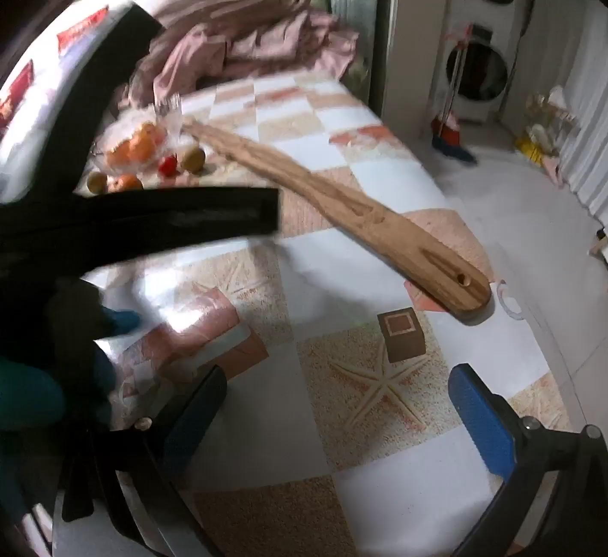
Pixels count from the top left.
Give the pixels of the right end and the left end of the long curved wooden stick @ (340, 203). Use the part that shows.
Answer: (485, 305) and (183, 124)
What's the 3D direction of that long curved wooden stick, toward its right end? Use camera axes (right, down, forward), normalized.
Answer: (0.69, 0.57, -0.45)
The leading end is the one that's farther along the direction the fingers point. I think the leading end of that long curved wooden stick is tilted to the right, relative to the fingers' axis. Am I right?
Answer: No
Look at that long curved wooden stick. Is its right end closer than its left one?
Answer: Yes
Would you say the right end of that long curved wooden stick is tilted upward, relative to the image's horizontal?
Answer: No
